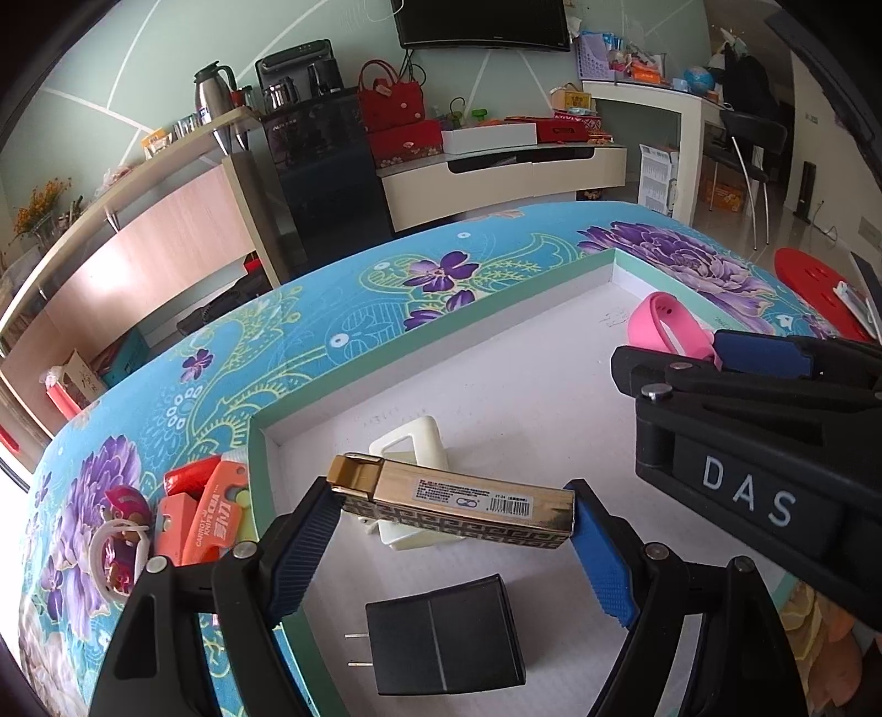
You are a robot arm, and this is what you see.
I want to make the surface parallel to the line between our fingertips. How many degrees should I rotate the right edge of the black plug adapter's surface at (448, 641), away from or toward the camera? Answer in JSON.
{"turn": "away", "degrees": 15}
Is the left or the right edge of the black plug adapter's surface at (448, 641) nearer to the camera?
The right edge.
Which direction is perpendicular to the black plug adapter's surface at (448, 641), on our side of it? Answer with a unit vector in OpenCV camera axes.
(-0.26, -0.69, -0.68)
